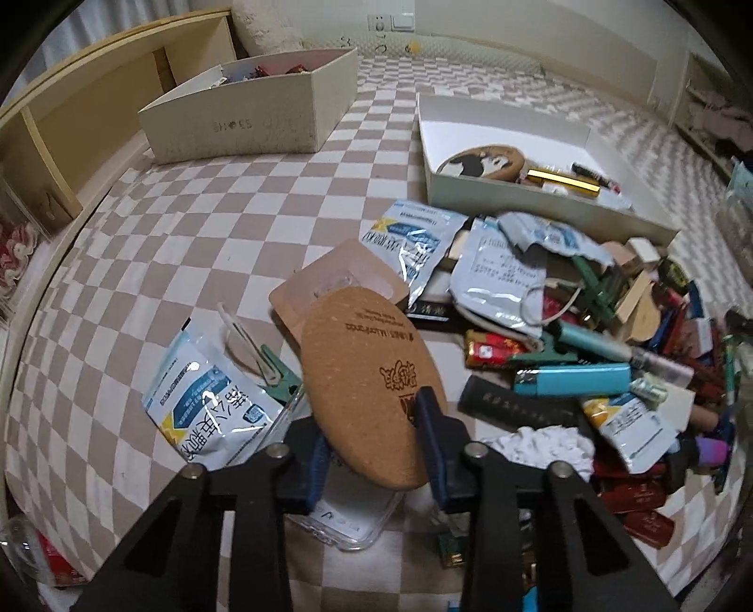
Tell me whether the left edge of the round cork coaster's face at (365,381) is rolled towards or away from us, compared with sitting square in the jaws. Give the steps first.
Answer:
Normal (right, down, forward): (0.70, -0.44, -0.57)
Line between the fingertips: (1.00, 0.01, 0.02)
Result: Towards us
